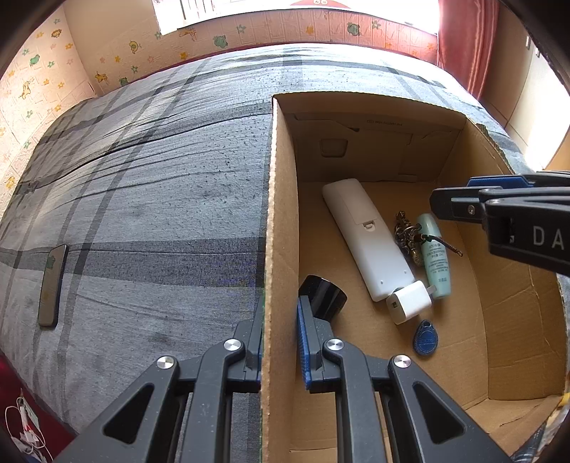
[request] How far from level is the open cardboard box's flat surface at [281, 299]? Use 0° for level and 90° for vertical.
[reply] 77°.
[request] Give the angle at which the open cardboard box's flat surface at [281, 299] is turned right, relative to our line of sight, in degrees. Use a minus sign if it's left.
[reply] 72
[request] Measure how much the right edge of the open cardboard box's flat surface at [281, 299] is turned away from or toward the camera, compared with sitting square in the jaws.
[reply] Away by 70°.
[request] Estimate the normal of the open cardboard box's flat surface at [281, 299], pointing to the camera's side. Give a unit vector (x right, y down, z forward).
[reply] (0.95, -0.15, -0.27)
